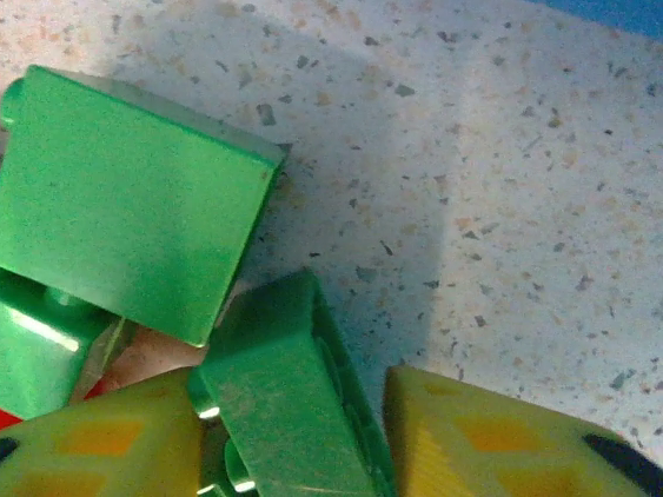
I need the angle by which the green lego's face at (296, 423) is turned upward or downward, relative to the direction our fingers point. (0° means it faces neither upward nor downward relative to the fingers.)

13° up

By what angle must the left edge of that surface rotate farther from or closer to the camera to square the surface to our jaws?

Turn it 3° closer to the camera

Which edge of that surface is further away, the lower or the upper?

Lower

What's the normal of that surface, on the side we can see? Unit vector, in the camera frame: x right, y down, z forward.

(0.03, 0.29, -0.96)

